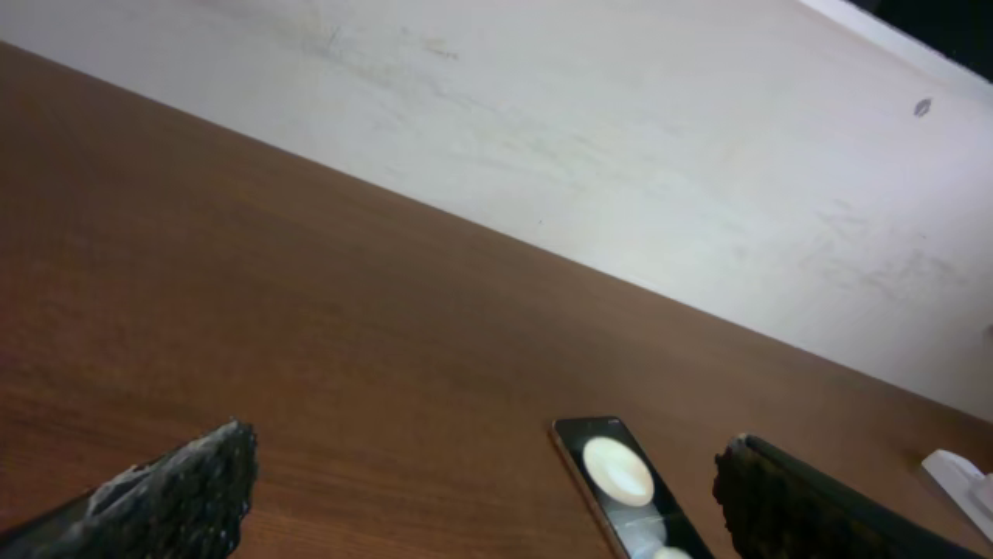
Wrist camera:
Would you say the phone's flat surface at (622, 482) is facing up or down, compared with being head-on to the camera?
Up.
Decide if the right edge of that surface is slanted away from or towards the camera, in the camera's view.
Away from the camera.
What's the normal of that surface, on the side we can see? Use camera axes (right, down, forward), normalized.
x=0.38, y=-0.79, z=-0.47
